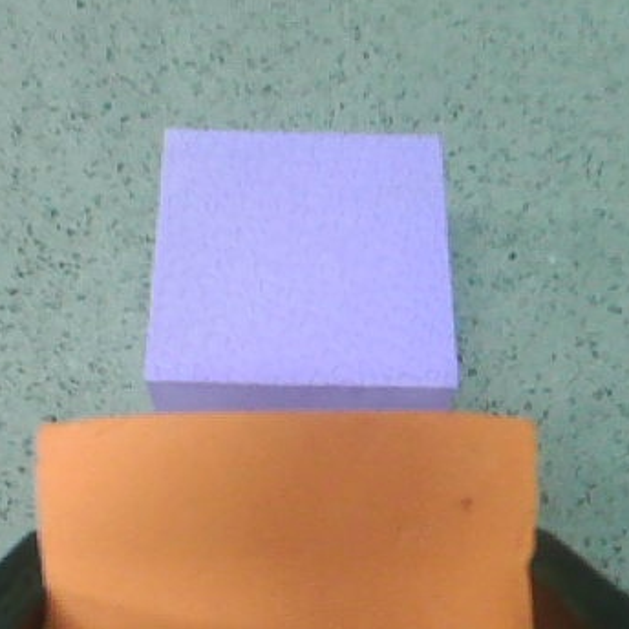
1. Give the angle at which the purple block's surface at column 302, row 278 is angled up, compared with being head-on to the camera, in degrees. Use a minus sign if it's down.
32
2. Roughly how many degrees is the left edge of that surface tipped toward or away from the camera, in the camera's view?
1° toward
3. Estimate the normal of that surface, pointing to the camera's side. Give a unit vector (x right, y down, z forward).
(0.03, -0.50, -0.87)
